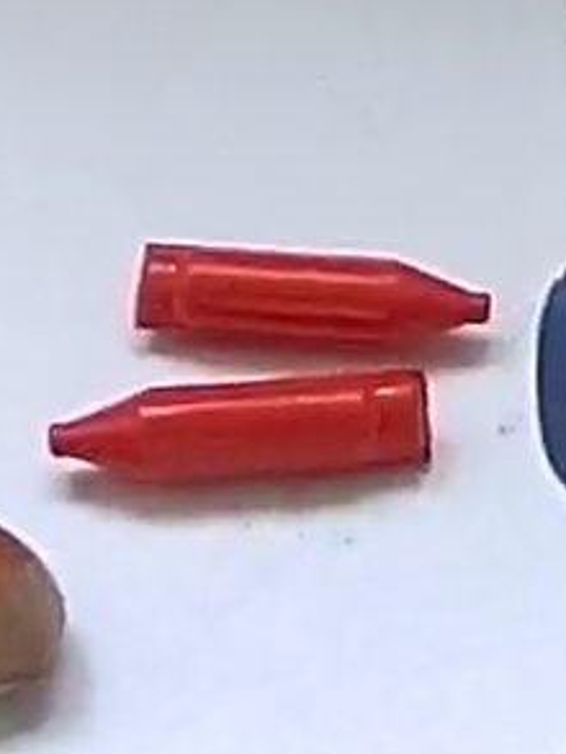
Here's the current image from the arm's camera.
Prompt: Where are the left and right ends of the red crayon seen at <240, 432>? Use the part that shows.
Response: <50, 446> and <430, 414>

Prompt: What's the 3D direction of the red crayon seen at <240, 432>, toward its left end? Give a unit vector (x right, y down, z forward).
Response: [-0.99, 0.09, 0.06]

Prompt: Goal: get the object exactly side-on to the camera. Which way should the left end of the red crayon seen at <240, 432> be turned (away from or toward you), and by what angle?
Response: Turn it 5° toward me.

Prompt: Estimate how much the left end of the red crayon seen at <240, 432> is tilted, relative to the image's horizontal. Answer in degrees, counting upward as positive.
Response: -5

